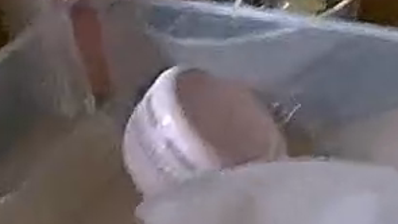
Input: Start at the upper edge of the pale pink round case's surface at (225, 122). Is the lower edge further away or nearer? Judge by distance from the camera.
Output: nearer
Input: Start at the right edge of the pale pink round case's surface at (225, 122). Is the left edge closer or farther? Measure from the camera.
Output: closer
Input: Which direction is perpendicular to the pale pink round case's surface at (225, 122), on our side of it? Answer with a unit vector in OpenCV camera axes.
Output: x=0.59, y=-0.55, z=-0.60
